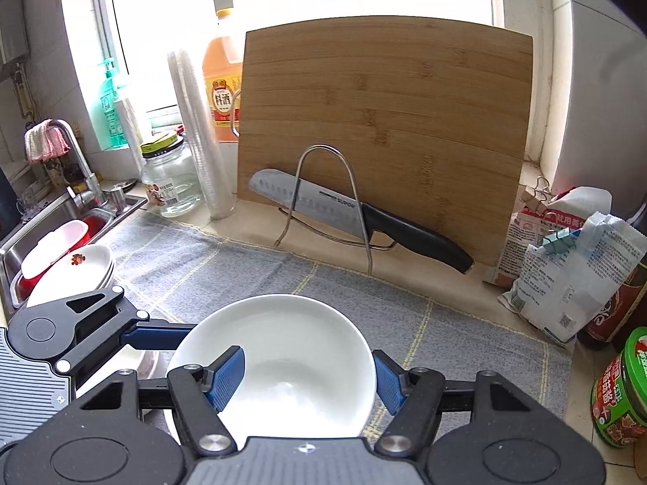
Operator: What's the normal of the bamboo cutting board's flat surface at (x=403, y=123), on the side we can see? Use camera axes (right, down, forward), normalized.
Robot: x=-0.48, y=0.27, z=-0.83
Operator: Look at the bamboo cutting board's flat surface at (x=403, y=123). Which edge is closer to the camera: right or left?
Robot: right
